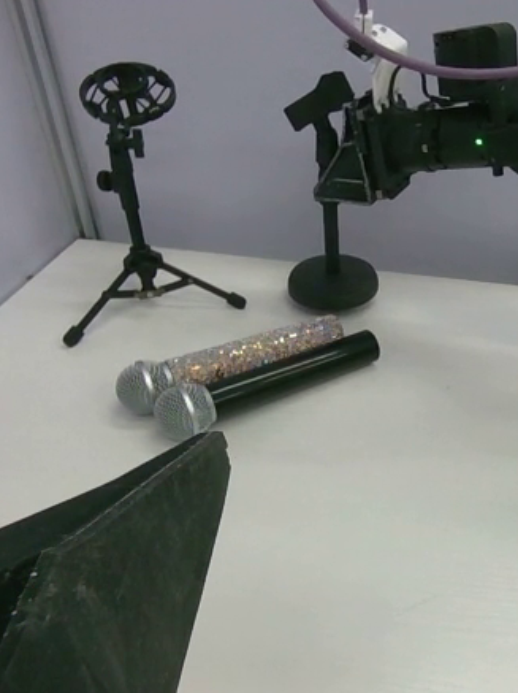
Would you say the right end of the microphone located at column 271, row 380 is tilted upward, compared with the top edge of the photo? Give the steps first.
Ends: right column 377, row 344; left column 157, row 420
Result: yes
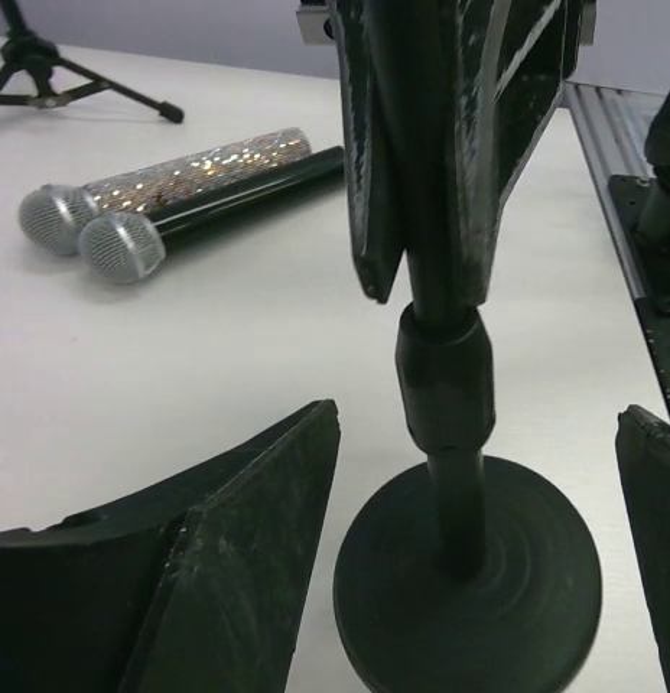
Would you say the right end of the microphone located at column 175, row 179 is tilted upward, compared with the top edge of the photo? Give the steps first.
Ends: right column 307, row 140; left column 19, row 224
Result: yes
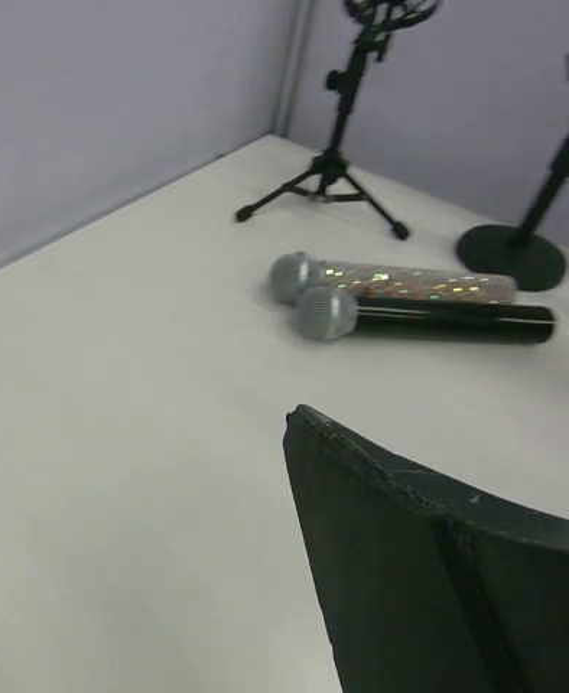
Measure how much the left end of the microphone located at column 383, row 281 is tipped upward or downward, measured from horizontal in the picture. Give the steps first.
Ends: left column 269, row 270; right column 516, row 294
Result: upward by 6°
